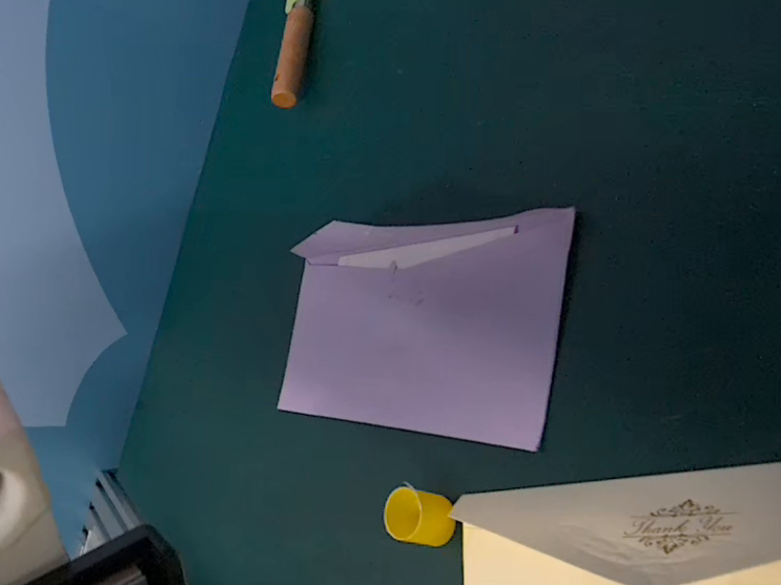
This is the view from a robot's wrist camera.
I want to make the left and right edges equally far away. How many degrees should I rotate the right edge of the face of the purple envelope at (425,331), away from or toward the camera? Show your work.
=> Normal (right, down, forward): x=-0.74, y=-0.25, z=-0.63
Result: turn it away from the camera by 47 degrees
